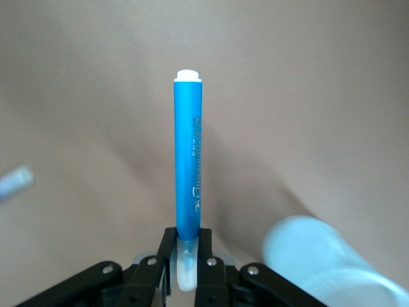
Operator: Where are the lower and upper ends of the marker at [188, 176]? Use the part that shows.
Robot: [188, 290] and [188, 70]
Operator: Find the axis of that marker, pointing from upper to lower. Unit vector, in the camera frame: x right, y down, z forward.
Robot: [-0.02, 0.95, 0.30]
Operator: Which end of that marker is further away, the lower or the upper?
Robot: Lower
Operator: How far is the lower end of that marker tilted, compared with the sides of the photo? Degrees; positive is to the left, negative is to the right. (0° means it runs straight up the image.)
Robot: 0
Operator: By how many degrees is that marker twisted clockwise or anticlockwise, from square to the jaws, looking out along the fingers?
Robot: 2 degrees clockwise
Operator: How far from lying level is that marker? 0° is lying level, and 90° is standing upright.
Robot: 7 degrees
